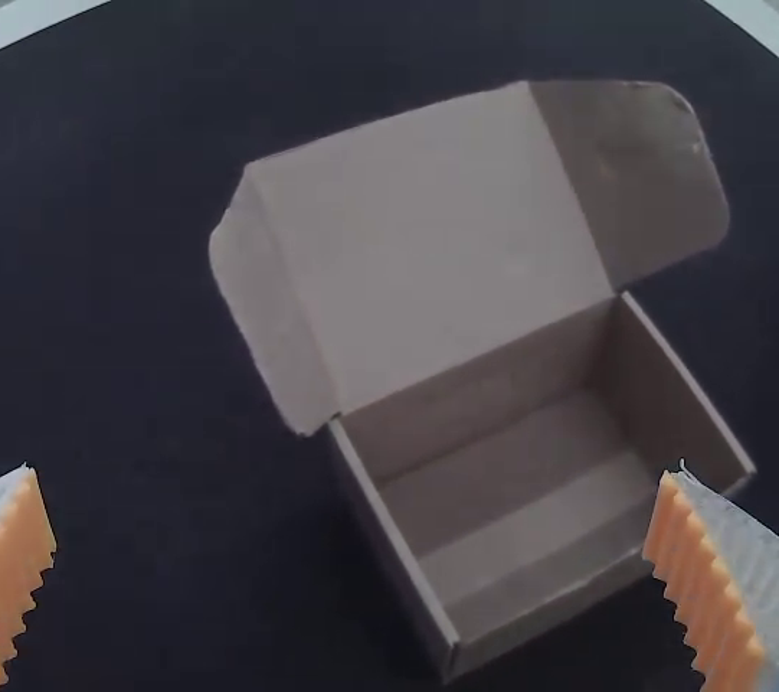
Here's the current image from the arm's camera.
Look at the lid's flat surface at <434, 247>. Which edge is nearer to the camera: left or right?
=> left
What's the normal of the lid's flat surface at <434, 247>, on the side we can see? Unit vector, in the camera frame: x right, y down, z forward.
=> [0.25, 0.00, -0.97]
